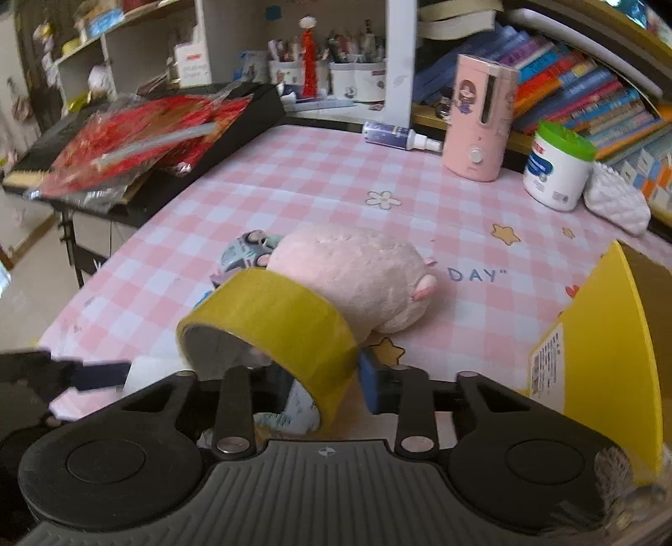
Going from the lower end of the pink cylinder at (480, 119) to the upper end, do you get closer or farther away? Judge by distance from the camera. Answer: Closer
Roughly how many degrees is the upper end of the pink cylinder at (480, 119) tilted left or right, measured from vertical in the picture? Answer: Right by 9 deg
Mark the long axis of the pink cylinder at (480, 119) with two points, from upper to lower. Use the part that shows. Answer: (487, 60) and (468, 178)
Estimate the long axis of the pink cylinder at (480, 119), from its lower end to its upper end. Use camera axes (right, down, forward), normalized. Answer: [-0.02, -0.71, -0.71]
